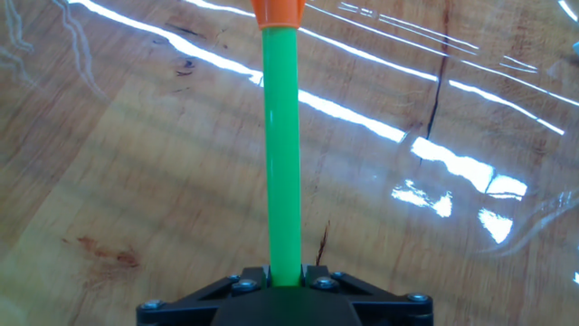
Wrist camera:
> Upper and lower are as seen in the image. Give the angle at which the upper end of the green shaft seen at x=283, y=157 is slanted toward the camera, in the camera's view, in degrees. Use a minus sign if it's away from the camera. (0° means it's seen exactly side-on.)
5
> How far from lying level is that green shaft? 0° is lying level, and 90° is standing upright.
28 deg
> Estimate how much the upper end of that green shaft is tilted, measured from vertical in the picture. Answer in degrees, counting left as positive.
2
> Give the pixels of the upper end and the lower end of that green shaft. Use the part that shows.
x=280, y=27 and x=287, y=286
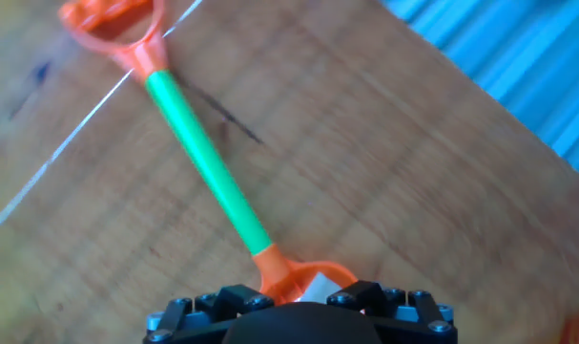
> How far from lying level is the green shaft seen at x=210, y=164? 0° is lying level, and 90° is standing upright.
1 deg
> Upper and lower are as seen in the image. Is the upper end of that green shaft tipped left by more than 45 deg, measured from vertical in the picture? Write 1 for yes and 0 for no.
0
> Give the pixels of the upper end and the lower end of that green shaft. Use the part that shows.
x=153, y=73 and x=263, y=250
